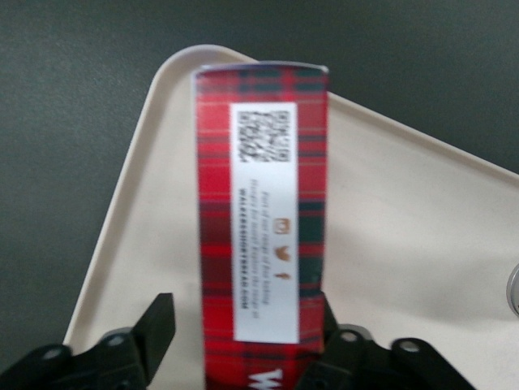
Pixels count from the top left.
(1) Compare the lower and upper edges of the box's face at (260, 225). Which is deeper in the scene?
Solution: lower
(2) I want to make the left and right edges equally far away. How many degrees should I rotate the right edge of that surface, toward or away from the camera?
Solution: turn it away from the camera by 6°
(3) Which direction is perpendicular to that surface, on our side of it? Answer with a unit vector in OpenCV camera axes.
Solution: [-0.10, 0.13, -0.99]
